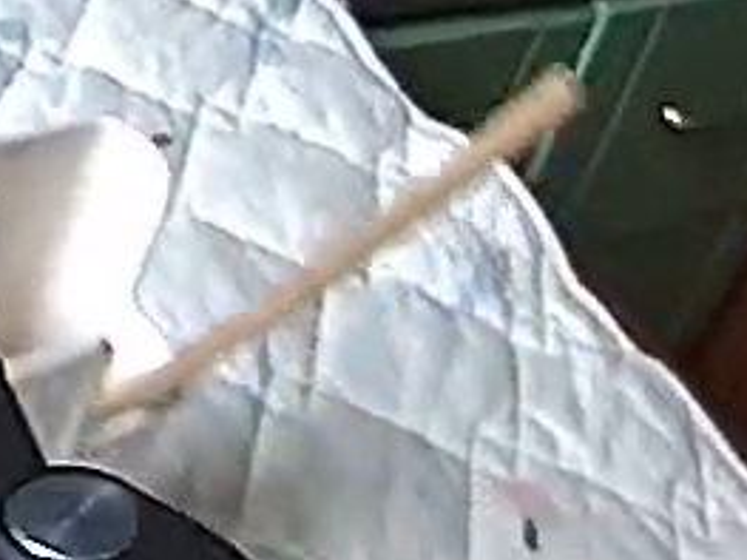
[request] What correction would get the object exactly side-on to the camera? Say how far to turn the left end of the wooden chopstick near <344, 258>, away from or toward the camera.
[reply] turn it toward the camera by 37 degrees
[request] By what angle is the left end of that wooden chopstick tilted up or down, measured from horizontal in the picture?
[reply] down by 36 degrees
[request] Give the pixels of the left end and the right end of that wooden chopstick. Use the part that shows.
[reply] <97, 424> and <579, 79>
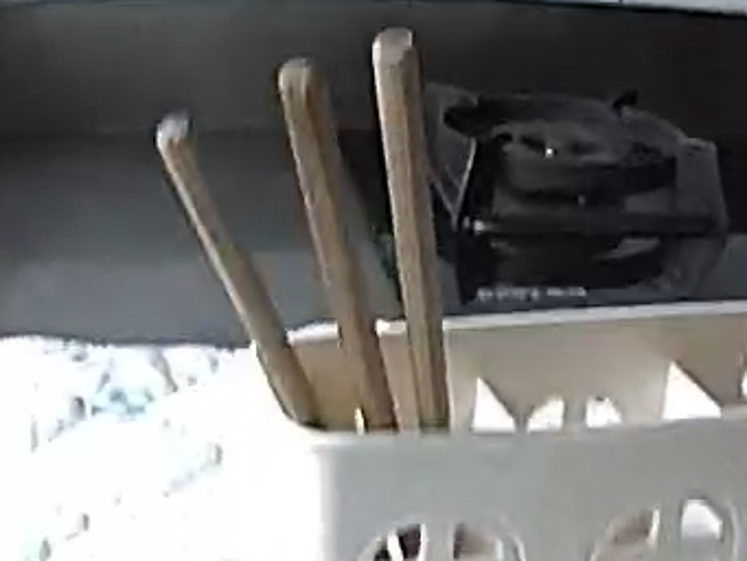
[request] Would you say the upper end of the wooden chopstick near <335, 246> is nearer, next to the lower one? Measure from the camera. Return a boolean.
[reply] true
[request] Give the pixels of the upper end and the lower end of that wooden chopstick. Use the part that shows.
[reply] <291, 59> and <382, 432>
